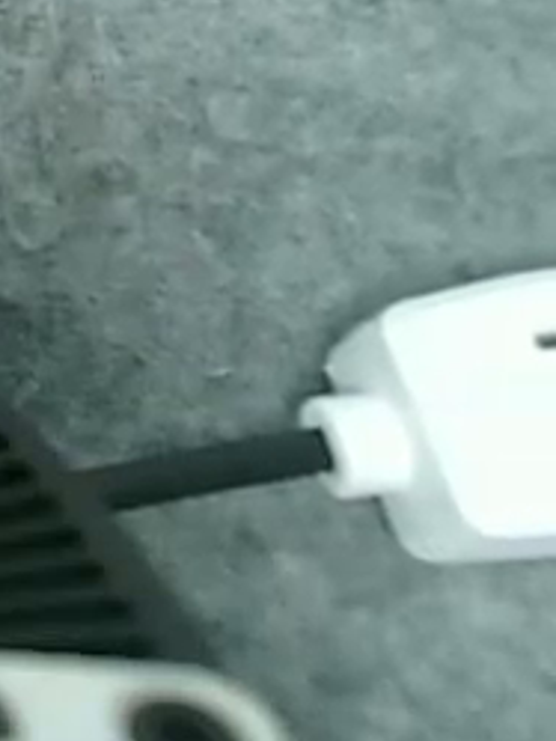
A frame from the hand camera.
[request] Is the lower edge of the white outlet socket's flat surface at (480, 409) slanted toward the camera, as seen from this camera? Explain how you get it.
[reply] Normal (right, down, forward): x=-0.18, y=-0.25, z=-0.95
Result: yes
